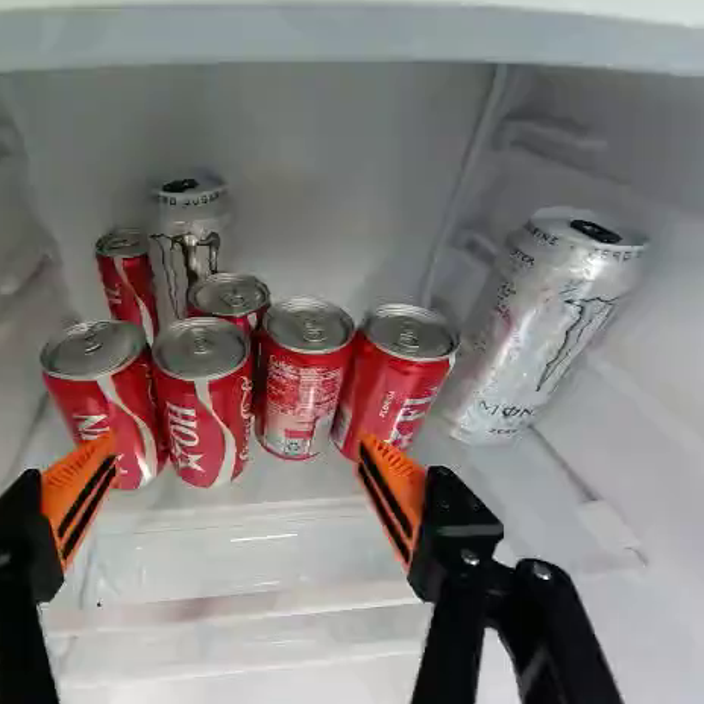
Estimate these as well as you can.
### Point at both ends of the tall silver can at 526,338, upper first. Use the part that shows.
596,212 and 465,441

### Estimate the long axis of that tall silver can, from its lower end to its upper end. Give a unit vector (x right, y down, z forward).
[0.19, -0.82, -0.55]

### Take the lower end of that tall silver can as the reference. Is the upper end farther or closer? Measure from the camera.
closer

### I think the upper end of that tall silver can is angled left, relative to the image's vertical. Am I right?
no

